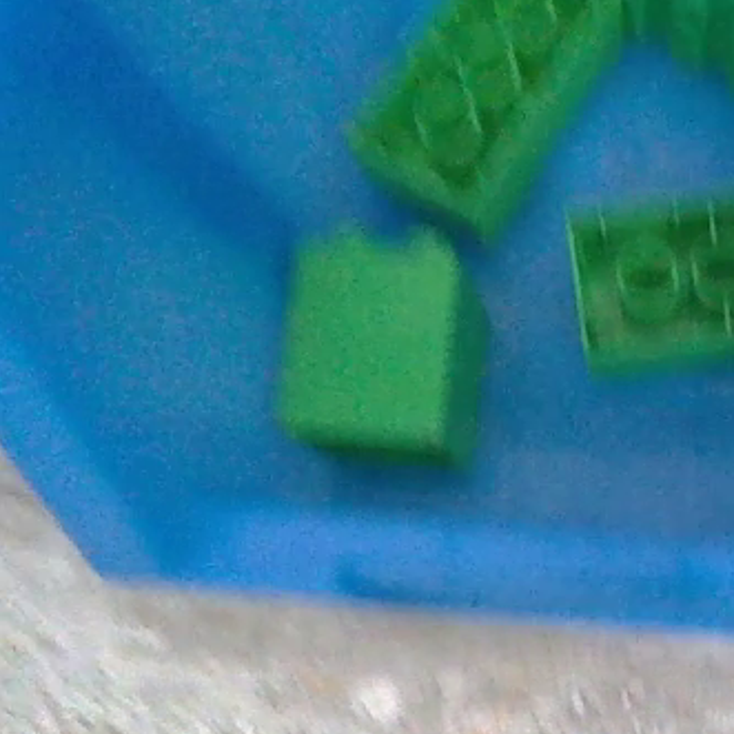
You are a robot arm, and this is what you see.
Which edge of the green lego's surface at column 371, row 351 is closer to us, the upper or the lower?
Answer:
lower
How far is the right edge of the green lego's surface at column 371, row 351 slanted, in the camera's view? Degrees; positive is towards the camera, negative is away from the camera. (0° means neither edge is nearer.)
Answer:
17
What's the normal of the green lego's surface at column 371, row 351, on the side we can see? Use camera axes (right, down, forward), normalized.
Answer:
x=-0.29, y=-0.29, z=-0.91
